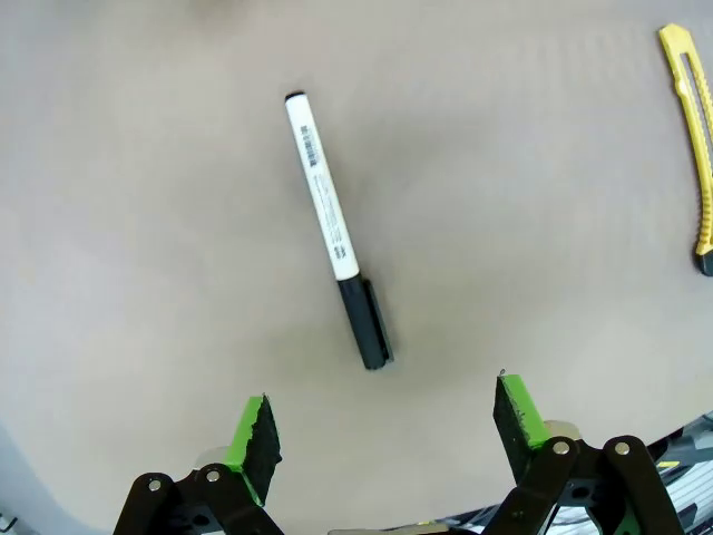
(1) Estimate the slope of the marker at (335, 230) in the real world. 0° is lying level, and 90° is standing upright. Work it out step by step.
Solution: Ends: upper (292, 93); lower (378, 368)
Axis, lower to upper (right, down, forward): [-0.29, -0.94, -0.20]
Up: [-0.07, 0.27, -0.96]
Result: 2 deg.
